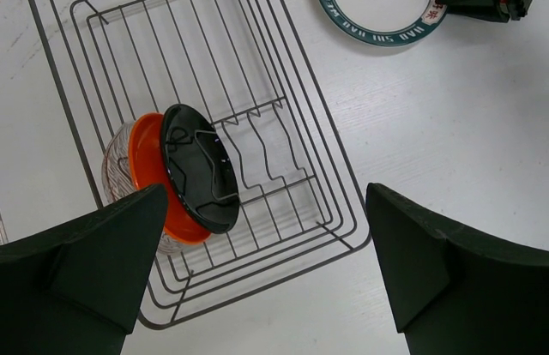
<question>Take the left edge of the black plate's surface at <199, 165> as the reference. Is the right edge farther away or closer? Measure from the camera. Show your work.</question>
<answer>Normal (right, down, forward): x=0.86, y=-0.28, z=-0.42
Result: farther away</answer>
